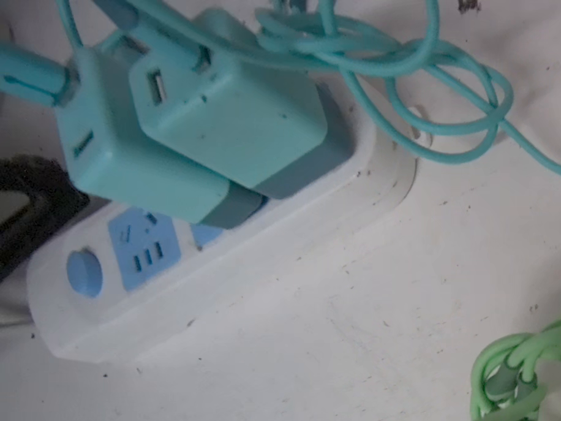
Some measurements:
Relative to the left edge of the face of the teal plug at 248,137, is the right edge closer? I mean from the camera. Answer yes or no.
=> No.
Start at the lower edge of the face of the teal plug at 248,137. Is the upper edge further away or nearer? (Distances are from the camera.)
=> Nearer.
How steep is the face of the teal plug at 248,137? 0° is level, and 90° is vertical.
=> 88 degrees.
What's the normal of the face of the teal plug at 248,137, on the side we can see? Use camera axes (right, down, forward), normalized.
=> x=0.17, y=0.79, z=-0.59
